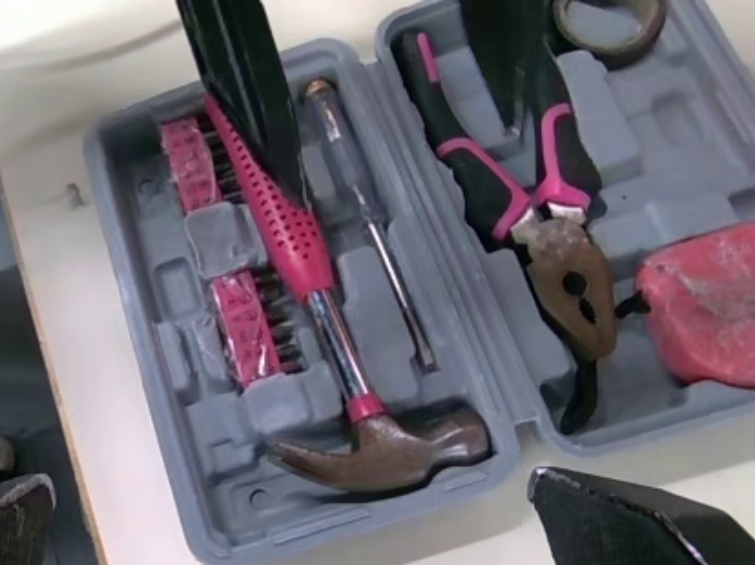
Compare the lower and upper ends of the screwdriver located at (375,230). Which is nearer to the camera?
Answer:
Lower.
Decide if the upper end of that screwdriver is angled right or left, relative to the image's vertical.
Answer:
Left.
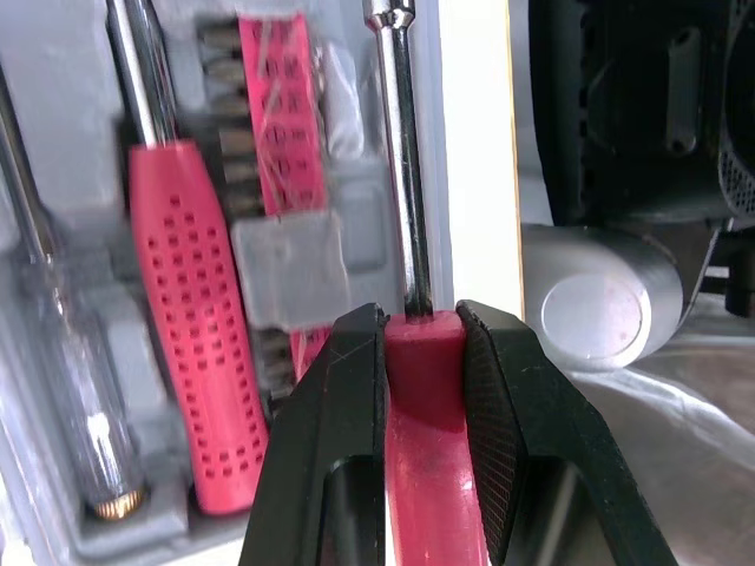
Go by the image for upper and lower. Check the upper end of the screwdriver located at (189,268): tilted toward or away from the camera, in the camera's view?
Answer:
Toward.
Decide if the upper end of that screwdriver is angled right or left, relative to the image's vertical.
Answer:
Left.
